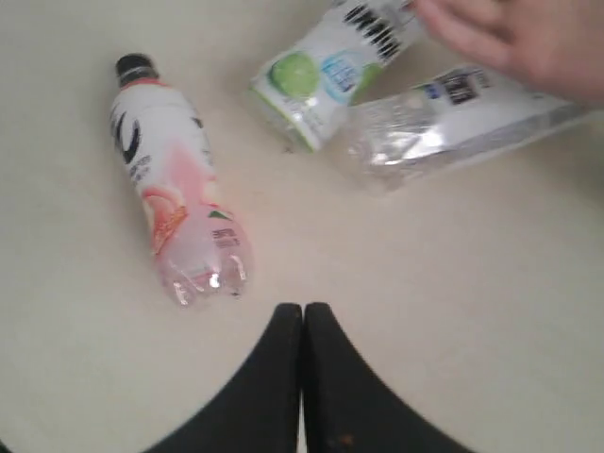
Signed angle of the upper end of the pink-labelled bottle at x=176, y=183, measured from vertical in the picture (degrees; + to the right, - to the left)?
-18
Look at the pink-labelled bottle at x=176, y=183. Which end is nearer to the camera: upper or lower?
Lower
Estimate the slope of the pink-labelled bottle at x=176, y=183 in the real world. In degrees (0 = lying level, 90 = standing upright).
0°
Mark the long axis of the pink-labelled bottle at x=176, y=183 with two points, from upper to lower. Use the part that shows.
x=133, y=53 and x=216, y=303
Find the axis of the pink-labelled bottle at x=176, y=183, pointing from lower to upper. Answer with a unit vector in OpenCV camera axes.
x=-0.37, y=-0.88, z=0.31
